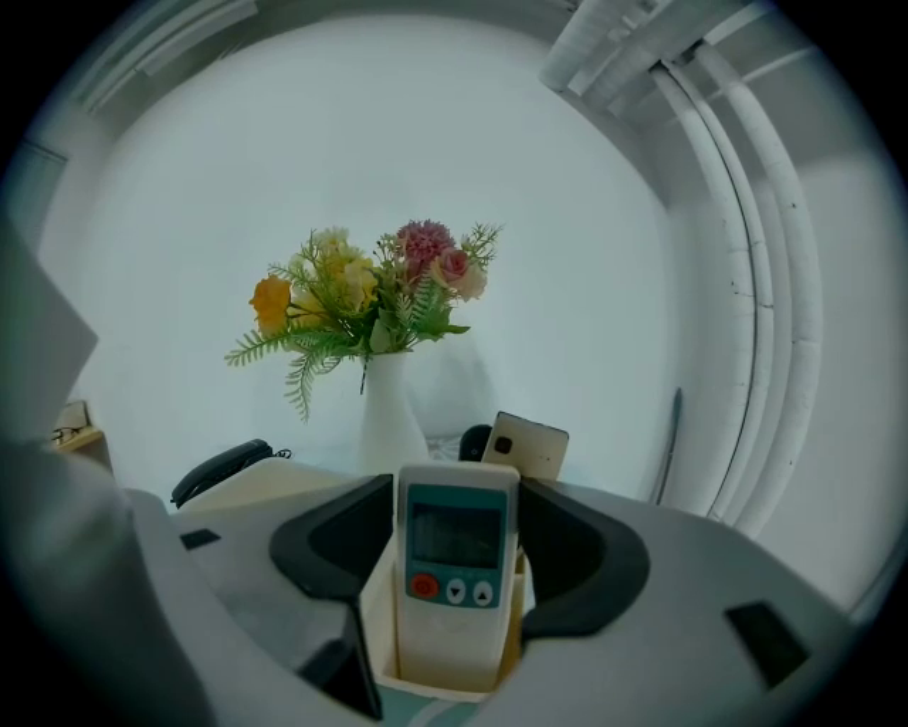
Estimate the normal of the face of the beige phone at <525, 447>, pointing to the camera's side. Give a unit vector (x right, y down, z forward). x=-0.12, y=-0.20, z=-0.97
